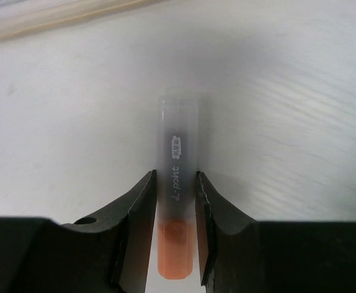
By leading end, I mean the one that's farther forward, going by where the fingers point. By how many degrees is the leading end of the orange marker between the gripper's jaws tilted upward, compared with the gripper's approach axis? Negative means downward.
47

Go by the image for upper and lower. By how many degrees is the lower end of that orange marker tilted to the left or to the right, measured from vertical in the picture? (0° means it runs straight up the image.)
To the left by 1 degree

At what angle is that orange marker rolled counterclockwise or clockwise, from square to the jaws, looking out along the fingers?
Clockwise by 1 degree

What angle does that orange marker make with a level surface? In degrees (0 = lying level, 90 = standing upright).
10 degrees

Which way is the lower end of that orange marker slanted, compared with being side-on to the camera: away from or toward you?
Away from me

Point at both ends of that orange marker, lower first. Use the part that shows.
(174,279) and (177,97)

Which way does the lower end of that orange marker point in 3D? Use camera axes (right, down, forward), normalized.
(-0.02, 0.99, 0.12)

